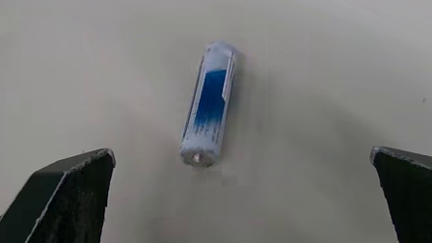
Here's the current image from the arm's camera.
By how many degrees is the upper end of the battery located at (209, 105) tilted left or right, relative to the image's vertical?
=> right by 11 deg
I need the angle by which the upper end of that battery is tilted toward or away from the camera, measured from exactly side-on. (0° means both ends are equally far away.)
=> away by 37 deg
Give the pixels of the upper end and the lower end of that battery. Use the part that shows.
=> (222, 41) and (197, 167)
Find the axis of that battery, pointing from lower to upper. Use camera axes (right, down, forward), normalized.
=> (0.15, -0.82, 0.56)
